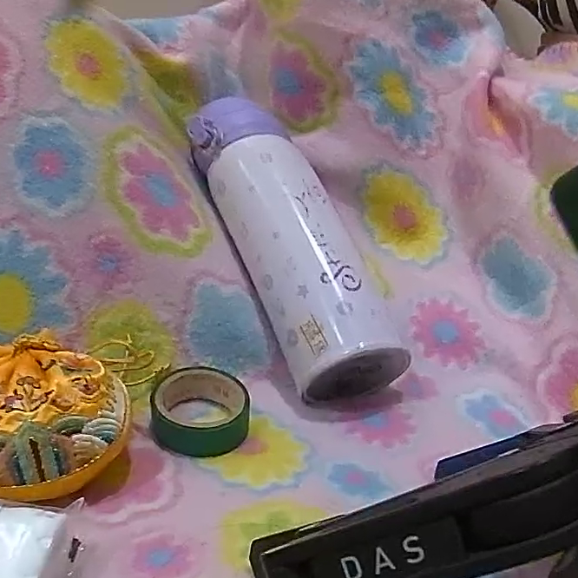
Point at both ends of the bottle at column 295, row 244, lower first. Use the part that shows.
column 361, row 397 and column 213, row 100
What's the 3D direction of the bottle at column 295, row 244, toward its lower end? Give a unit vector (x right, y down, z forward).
x=0.34, y=0.81, z=-0.48
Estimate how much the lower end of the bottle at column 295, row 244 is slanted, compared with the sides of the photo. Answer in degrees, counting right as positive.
27
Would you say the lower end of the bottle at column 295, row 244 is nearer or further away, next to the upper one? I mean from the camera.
nearer
